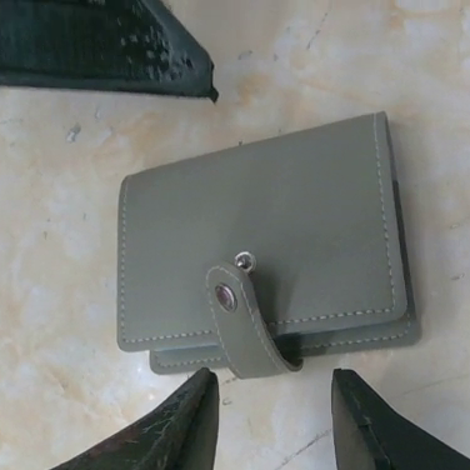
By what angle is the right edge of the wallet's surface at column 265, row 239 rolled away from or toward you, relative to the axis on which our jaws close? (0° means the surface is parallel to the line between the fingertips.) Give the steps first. Normal (right, down, forward): x=-0.39, y=-0.24, z=-0.89
Line between the fingertips: x=1.00, y=0.00, z=-0.09
Result: toward by 18°
